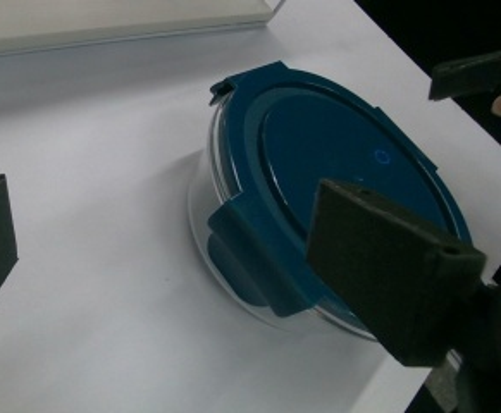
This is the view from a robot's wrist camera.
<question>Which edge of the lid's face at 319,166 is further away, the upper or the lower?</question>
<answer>upper</answer>
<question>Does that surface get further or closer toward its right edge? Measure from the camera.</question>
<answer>further</answer>
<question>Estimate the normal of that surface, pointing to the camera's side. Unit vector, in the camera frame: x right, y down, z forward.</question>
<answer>(0.57, -0.46, -0.68)</answer>
